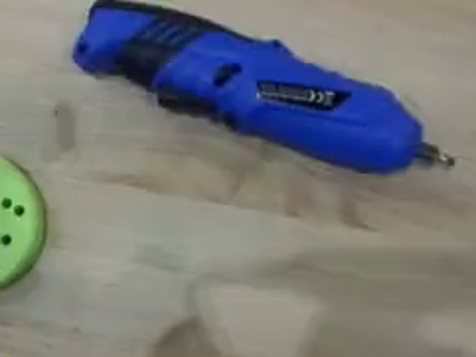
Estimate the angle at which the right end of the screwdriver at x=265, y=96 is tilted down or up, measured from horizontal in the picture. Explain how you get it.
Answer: Ends: right x=452, y=163; left x=76, y=28
Result: 20 degrees down
